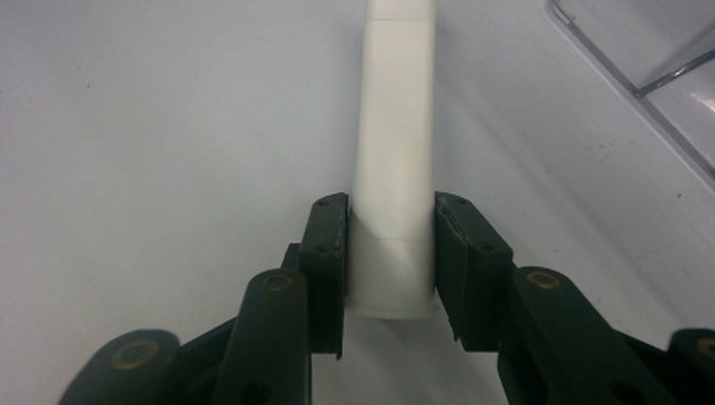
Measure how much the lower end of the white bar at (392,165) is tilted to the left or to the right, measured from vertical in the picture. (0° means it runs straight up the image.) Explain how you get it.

Ends: lower (389,318); upper (395,0)
Result: 1° left

